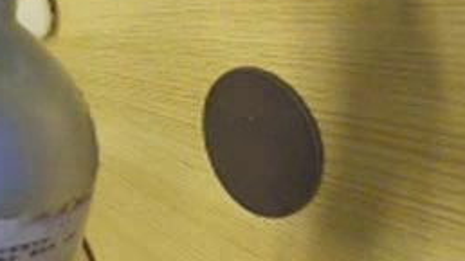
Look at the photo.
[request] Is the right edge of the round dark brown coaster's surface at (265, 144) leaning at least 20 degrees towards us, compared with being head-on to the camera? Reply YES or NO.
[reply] YES
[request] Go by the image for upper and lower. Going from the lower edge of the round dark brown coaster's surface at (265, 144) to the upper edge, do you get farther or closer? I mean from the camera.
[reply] Closer.
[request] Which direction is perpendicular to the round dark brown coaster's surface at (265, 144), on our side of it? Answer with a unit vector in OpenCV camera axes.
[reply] x=-0.70, y=0.29, z=-0.65
